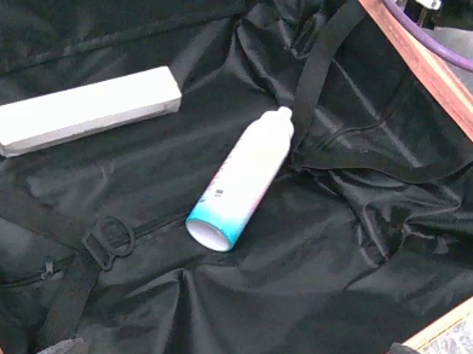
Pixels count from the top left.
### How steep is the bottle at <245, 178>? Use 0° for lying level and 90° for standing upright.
4°.

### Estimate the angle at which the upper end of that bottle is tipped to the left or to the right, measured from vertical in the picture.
Right by 32°.

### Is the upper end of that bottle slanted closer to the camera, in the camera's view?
No.

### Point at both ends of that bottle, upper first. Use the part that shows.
<288, 108> and <203, 245>

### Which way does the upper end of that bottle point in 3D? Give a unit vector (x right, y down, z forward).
[0.44, -0.67, 0.60]

